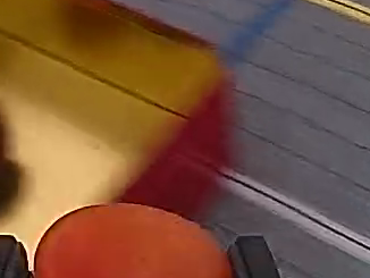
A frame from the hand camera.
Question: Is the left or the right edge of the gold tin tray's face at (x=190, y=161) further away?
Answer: Right

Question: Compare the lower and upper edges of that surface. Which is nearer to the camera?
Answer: Upper

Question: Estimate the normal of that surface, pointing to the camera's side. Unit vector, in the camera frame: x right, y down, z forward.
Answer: [0.83, 0.36, -0.43]

